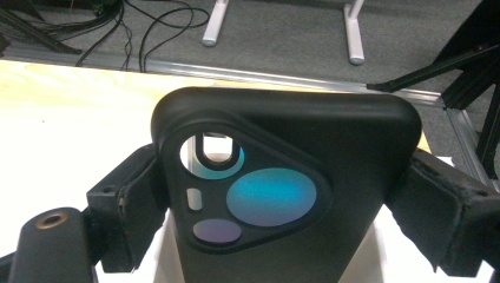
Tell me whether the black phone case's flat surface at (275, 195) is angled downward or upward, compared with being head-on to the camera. downward
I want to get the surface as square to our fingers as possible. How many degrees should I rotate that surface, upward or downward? turn it 10 degrees upward
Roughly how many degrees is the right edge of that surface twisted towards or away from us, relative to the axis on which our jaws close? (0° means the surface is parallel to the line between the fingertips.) 1 degree away from us
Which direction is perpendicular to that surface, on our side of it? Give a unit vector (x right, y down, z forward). [0.02, 0.48, -0.88]
